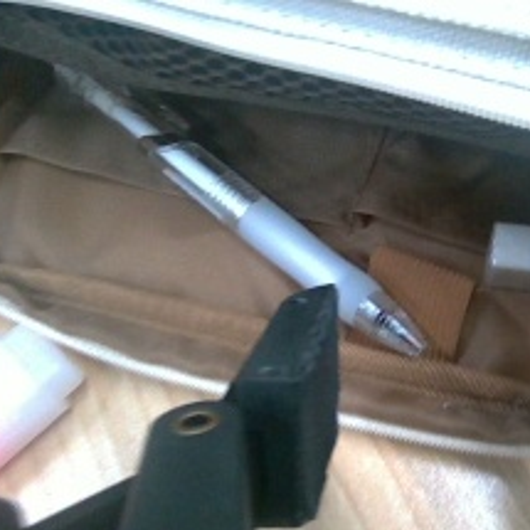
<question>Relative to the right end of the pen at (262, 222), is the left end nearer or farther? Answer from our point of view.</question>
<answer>farther</answer>
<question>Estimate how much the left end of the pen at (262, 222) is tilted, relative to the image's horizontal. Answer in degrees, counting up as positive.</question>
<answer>39</answer>
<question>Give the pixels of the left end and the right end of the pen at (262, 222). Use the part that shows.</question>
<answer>(62, 62) and (423, 350)</answer>
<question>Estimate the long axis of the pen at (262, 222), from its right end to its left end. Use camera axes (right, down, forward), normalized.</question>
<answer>x=-0.63, y=-0.54, z=0.55</answer>
